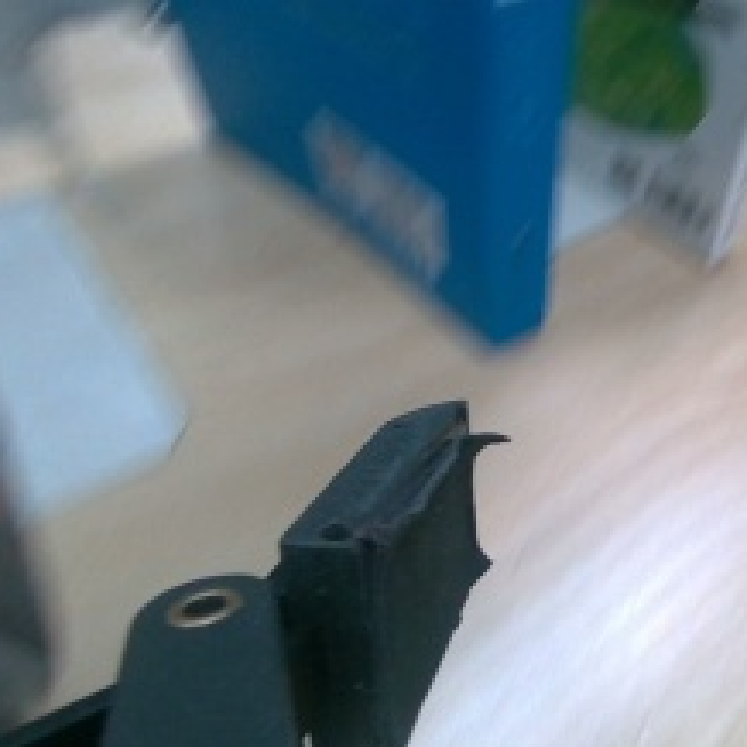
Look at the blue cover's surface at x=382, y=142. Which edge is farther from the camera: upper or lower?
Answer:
Lower
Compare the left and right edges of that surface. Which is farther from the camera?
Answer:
Left
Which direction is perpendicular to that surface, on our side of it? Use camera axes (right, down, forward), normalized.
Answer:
(-0.78, 0.53, -0.33)
